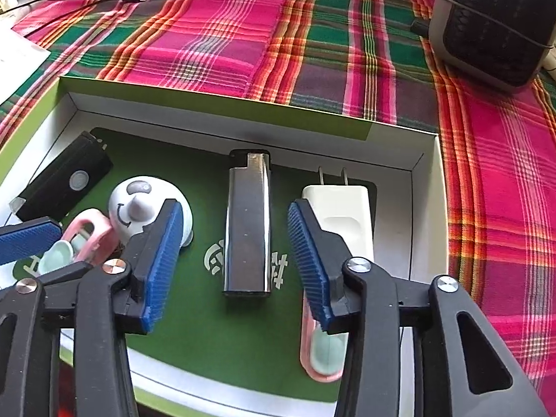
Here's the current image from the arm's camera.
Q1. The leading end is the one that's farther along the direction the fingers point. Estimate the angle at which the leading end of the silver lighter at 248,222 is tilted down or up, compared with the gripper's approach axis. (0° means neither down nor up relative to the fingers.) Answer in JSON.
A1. {"direction": "up", "degrees": 37}

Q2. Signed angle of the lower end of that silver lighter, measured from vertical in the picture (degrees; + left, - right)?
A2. 2

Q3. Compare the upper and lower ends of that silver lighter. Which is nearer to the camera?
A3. Lower

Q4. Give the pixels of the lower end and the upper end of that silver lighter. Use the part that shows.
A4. 245,295 and 251,149

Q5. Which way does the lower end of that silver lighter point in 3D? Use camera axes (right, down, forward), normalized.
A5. [0.02, 0.92, -0.40]

